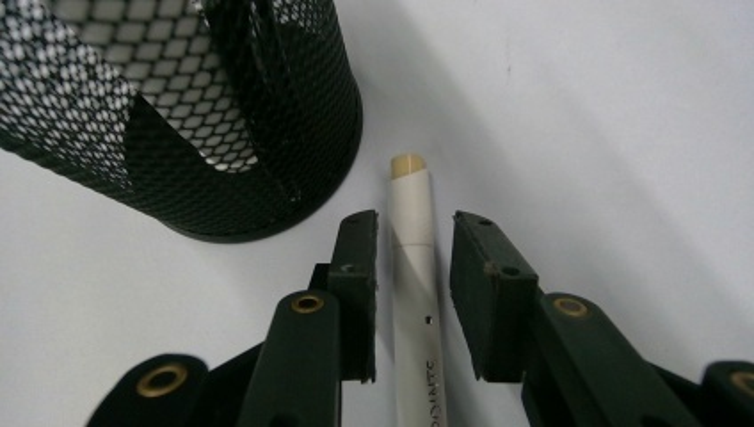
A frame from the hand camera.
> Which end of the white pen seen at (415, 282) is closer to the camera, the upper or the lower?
Lower
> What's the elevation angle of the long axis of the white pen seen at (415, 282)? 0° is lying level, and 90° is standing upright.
0°
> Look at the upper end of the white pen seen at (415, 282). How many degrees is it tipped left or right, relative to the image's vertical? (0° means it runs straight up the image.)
Left by 2°
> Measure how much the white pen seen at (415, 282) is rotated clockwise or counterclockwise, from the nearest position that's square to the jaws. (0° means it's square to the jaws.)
Counterclockwise by 1°
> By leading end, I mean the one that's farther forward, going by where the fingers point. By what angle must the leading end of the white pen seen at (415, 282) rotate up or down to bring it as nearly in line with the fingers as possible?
Turn it down by 55°
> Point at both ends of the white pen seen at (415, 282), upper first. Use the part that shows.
(410, 153) and (420, 426)
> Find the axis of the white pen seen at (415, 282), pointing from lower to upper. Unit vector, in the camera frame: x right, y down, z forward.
[-0.01, -0.95, 0.30]
